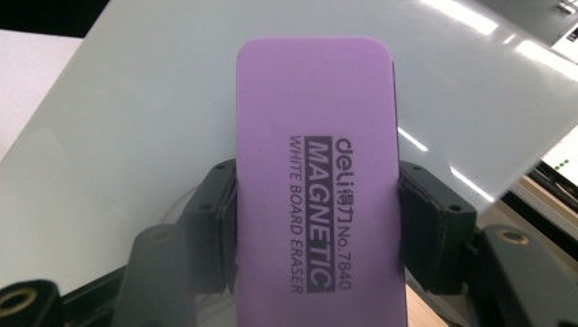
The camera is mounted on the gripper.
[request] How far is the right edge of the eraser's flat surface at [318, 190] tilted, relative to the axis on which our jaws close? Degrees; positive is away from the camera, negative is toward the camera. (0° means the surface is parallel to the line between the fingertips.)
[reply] -3
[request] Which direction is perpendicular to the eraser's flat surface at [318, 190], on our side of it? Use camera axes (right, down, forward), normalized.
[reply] [-0.04, -0.06, -1.00]
